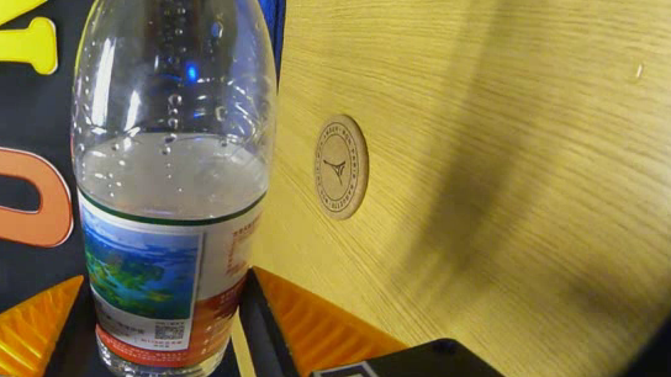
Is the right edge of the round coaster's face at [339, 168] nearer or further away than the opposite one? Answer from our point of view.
nearer
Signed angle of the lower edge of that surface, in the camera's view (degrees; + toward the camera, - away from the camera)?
-2
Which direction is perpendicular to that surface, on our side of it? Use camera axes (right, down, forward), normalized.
(-0.89, 0.03, -0.45)
